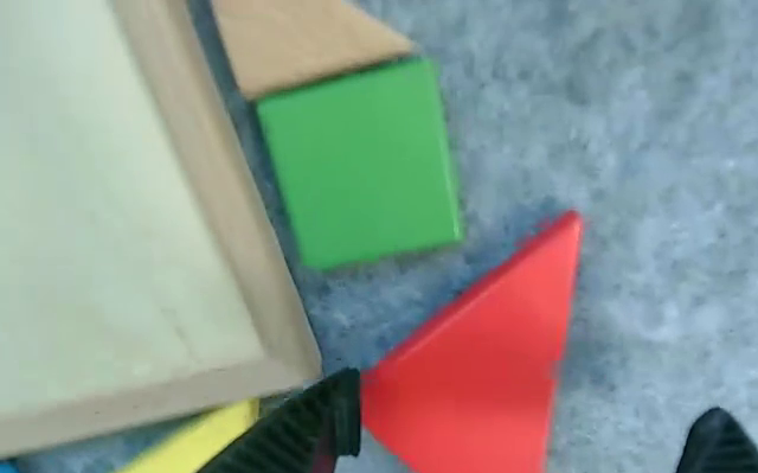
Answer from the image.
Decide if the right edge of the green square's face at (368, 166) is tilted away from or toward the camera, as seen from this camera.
Toward
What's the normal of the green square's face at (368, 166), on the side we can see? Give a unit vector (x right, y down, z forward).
[-0.12, 0.24, -0.96]
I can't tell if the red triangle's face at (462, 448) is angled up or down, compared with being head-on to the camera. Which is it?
Down
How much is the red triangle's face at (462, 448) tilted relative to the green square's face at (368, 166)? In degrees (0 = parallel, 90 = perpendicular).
9 degrees
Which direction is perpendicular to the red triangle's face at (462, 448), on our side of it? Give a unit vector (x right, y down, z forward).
[-0.04, 0.36, -0.93]
